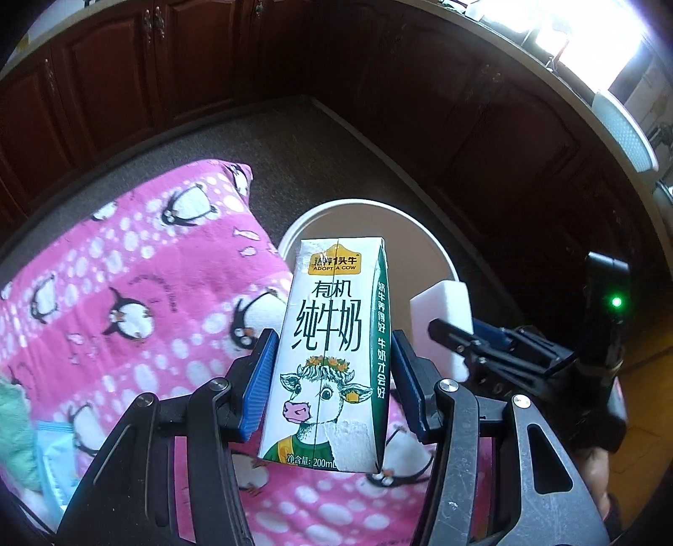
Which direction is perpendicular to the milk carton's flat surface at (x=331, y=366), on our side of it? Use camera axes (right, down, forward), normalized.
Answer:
[-0.10, -0.57, -0.82]
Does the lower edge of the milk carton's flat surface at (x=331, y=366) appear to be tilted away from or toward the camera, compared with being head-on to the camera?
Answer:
Toward.
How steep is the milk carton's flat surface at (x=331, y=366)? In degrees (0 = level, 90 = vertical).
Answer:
21 degrees.
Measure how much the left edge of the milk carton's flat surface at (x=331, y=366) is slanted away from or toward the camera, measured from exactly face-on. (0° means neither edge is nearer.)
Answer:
Away by 7 degrees.
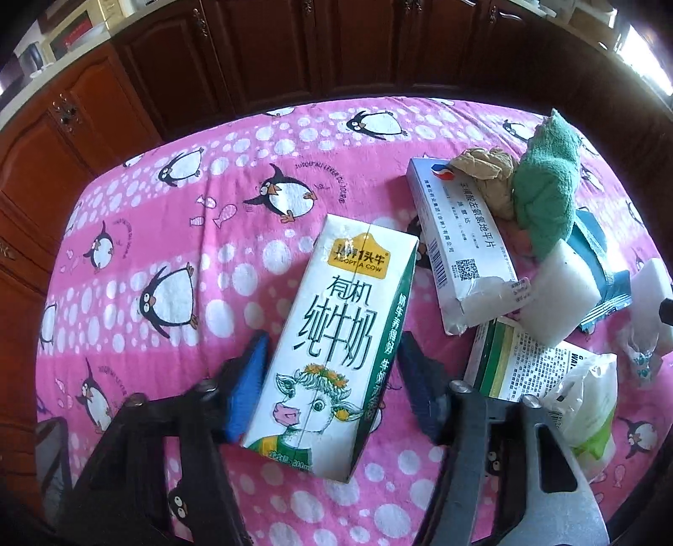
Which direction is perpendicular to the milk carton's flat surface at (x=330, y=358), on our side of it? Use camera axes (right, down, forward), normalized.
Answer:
[-0.02, -0.40, -0.92]
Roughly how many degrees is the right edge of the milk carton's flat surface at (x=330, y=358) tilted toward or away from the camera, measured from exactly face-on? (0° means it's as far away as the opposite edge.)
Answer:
Toward by 2 degrees.
